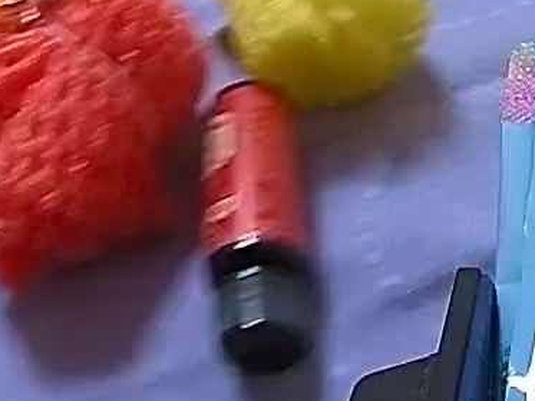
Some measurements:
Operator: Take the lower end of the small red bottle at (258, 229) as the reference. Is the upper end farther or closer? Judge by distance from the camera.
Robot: farther
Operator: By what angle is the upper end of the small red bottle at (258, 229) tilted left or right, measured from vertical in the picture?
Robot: 4 degrees left
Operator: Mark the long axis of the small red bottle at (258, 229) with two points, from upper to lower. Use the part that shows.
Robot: (250, 80) and (272, 376)
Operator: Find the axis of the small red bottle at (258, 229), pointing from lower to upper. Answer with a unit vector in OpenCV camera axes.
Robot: [-0.06, -0.81, 0.59]
